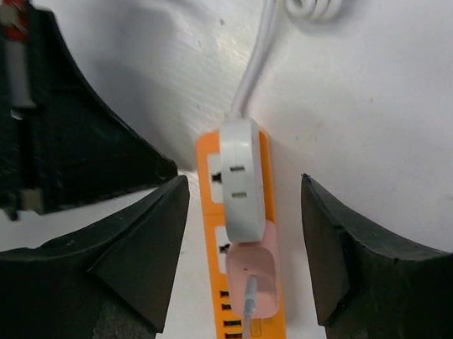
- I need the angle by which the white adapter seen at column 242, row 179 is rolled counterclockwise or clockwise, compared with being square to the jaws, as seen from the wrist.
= 4 degrees counterclockwise
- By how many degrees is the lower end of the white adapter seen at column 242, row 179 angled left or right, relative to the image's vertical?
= 4 degrees right
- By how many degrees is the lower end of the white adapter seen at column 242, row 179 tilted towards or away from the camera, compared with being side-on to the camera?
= 16 degrees away from the camera
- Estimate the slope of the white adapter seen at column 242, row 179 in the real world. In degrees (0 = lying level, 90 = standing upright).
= 5 degrees
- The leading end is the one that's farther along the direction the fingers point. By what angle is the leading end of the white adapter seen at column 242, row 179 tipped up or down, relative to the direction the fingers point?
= 50 degrees up
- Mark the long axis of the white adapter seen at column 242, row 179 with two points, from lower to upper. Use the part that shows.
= column 246, row 242 and column 238, row 118
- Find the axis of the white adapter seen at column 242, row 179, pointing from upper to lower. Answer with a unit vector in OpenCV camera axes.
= x=0.08, y=0.97, z=0.24
